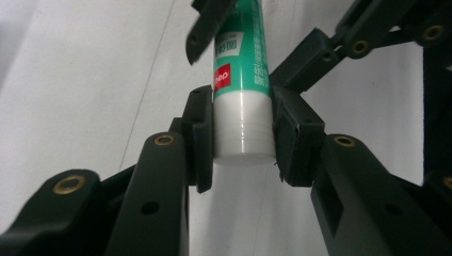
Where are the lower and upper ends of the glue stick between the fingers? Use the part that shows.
column 241, row 165 and column 242, row 0
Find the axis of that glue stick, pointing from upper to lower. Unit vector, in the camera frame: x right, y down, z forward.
x=-0.03, y=0.96, z=-0.28
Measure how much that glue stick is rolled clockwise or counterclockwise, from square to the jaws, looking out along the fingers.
clockwise by 2°
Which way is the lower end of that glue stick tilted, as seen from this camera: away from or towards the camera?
towards
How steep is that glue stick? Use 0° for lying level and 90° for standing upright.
3°
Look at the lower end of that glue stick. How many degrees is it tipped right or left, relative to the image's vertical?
0°
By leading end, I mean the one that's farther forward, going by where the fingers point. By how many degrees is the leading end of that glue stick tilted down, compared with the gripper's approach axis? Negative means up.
-56
